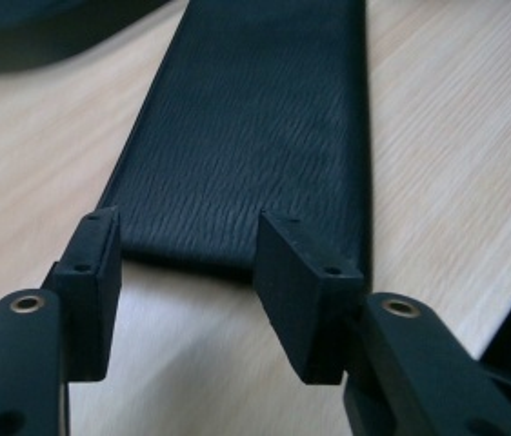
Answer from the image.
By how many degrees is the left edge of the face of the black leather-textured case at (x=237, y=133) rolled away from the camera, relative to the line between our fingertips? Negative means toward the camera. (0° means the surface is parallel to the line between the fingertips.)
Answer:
8
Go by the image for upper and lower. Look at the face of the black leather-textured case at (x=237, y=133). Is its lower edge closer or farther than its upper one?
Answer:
closer
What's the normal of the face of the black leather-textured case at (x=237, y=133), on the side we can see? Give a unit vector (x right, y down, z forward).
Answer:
(0.07, -0.55, -0.83)
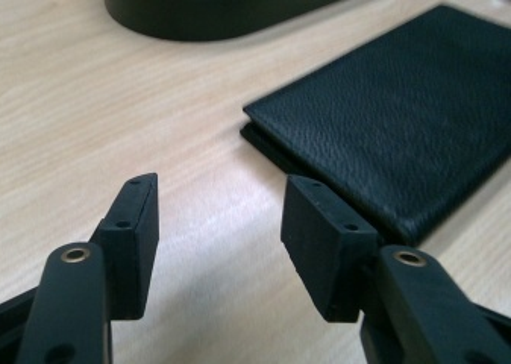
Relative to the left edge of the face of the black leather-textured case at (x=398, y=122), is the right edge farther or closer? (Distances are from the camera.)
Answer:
farther
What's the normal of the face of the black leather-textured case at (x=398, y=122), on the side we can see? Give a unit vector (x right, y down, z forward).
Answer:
(0.14, -0.59, -0.79)
